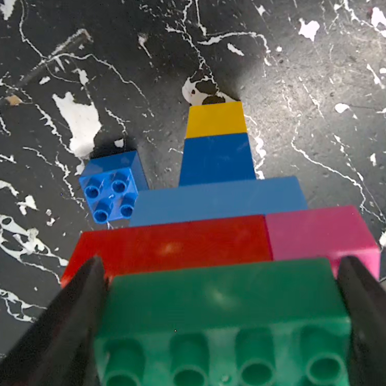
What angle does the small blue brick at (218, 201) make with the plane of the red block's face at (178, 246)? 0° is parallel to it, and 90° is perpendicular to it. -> 1 degree
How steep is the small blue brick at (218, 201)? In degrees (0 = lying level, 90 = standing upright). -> 5 degrees
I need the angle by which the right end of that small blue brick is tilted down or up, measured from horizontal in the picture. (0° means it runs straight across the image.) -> Up by 6 degrees
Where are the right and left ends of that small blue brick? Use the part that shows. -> (305, 192) and (130, 210)
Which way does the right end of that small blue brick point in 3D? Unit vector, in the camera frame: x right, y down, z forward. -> [1.00, -0.08, -0.01]
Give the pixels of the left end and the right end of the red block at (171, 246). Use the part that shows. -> (63, 253) and (270, 239)
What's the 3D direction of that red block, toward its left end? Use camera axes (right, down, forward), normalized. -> [-1.00, 0.05, 0.07]
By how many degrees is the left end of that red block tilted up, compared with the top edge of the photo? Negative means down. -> -4
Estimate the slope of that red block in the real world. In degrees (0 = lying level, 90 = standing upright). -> 1 degree
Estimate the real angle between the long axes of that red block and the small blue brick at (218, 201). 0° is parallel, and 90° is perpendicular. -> 4 degrees
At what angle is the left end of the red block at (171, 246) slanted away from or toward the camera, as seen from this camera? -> Away from the camera by 8 degrees
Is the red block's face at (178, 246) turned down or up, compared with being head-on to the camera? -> Up
